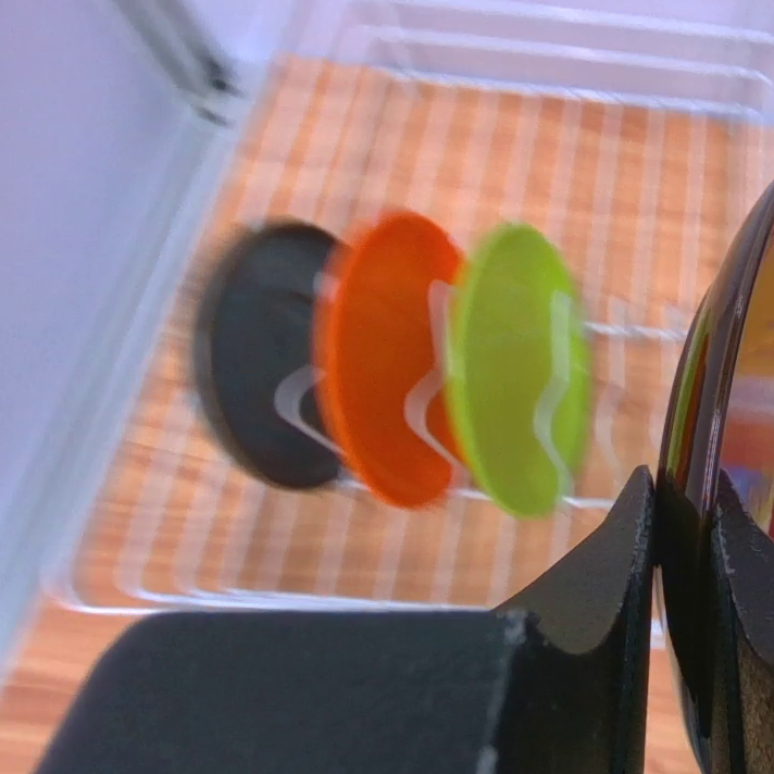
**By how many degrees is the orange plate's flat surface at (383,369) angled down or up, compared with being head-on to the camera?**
up by 5°

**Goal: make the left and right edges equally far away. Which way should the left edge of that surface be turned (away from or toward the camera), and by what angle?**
turn it away from the camera by 56°

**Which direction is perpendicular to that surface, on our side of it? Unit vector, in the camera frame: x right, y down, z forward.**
[0.83, -0.04, -0.55]

